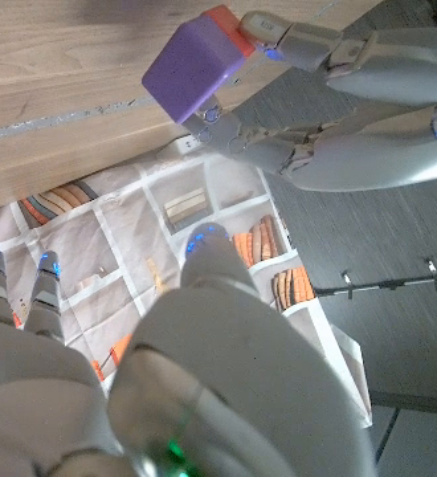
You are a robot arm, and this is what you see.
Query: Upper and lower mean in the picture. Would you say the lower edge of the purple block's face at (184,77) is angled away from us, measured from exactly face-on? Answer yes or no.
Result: Yes.
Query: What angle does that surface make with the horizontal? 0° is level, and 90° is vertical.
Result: 70°.
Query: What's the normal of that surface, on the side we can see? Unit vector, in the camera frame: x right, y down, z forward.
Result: x=-0.13, y=0.54, z=-0.83
